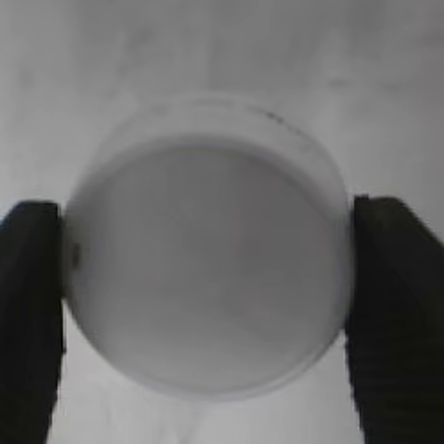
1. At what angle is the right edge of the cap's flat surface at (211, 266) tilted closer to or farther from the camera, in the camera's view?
Closer by 3°
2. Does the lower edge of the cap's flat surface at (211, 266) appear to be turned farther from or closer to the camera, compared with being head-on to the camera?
Farther
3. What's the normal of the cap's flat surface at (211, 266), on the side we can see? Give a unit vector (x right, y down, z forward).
(-0.03, 0.30, -0.95)
